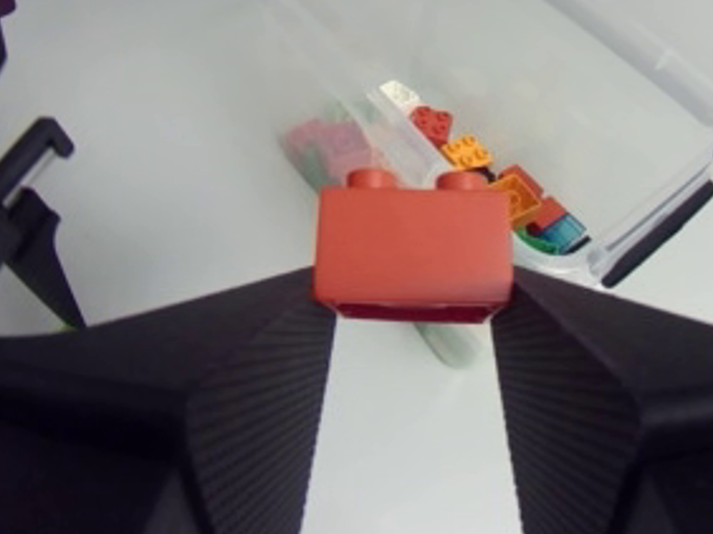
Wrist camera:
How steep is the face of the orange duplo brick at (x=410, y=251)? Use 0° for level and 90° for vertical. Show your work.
Normal (right, down, forward): (-0.14, -0.16, -0.98)
Up: (0.07, -0.51, -0.86)
Result: 24°

